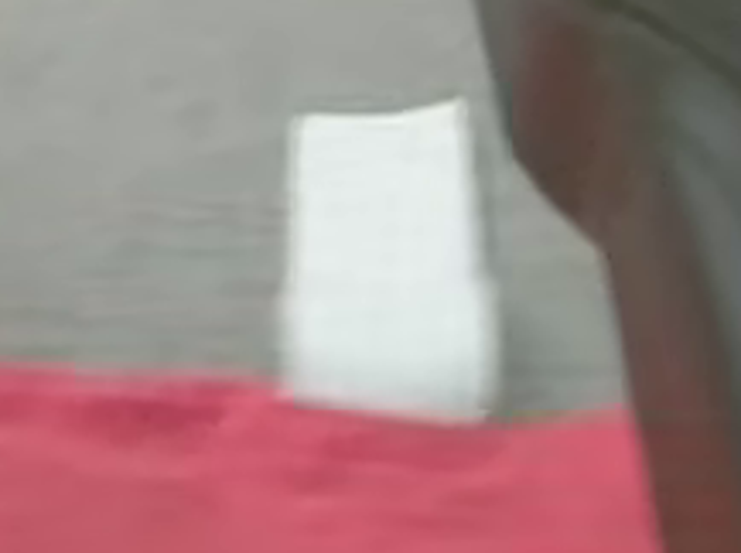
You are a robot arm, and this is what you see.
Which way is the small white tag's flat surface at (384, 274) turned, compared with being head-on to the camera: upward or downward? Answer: Up.
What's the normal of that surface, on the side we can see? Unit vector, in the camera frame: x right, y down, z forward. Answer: (-0.01, -0.66, -0.75)
